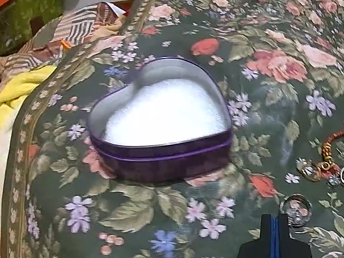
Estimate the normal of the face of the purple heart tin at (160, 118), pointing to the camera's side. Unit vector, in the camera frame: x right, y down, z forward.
x=-0.16, y=-0.68, z=-0.71

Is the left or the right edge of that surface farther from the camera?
the left edge

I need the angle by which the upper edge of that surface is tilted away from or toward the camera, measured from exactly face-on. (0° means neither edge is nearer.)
47° away from the camera

